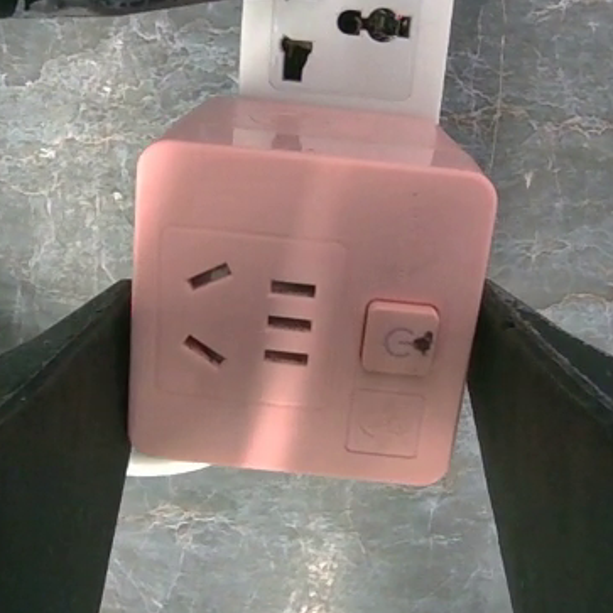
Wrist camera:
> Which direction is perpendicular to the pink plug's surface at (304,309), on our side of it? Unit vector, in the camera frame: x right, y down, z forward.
x=-0.05, y=0.38, z=-0.93
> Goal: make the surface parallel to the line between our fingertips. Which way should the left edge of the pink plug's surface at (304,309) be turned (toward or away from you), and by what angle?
turn it toward me by 2 degrees
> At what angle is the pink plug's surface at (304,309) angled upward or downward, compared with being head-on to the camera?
down by 22 degrees
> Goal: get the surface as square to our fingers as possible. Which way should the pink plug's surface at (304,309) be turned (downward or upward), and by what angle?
turn it down by 36 degrees
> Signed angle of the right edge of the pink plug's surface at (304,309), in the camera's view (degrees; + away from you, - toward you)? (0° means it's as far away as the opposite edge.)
-3
